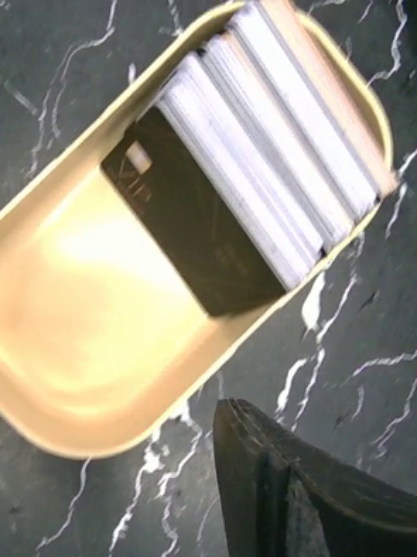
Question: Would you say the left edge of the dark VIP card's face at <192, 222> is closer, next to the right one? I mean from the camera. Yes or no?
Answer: No

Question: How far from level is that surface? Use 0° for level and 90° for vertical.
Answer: 68 deg

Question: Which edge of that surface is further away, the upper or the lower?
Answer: Lower

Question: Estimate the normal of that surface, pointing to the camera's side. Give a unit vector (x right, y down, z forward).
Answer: (-0.63, 0.57, -0.53)

